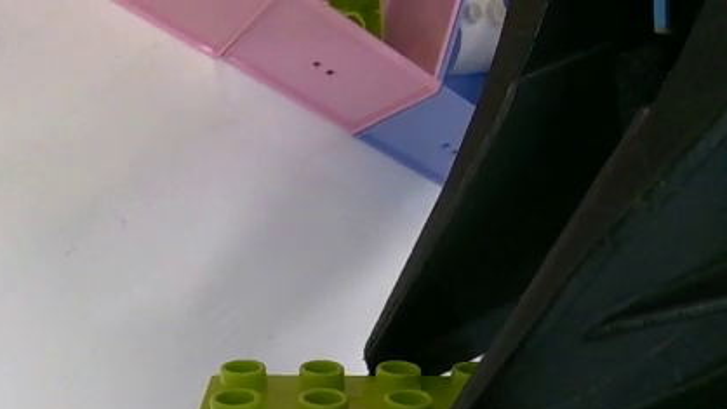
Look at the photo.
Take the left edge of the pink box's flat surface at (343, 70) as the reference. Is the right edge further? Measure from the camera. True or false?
False
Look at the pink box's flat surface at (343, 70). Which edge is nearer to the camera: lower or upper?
Upper
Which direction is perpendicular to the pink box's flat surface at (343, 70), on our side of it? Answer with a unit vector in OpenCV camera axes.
[-0.30, 0.90, -0.31]
